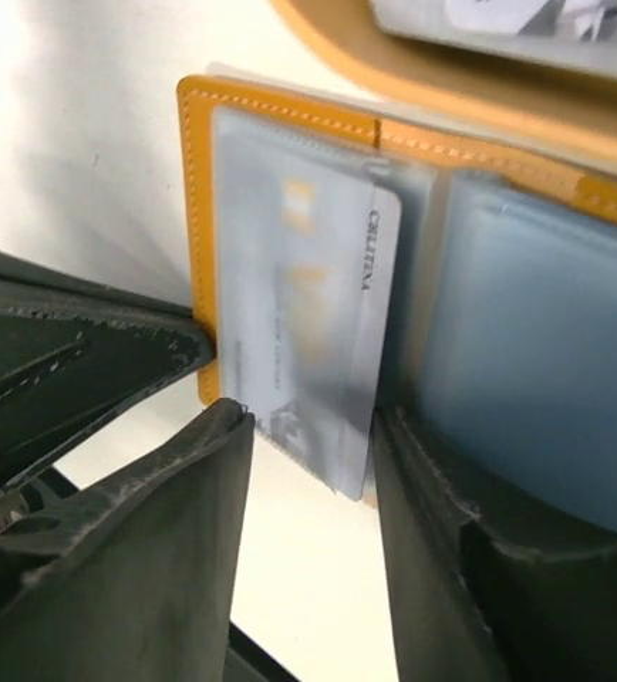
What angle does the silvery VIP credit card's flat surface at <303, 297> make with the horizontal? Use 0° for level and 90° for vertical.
3 degrees
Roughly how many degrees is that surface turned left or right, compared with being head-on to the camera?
left by 47 degrees
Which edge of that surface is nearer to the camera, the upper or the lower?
upper
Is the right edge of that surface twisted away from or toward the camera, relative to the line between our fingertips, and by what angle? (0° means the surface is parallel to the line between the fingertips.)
toward by 42 degrees
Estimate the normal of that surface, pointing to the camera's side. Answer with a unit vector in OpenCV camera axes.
[-0.69, 0.36, -0.63]
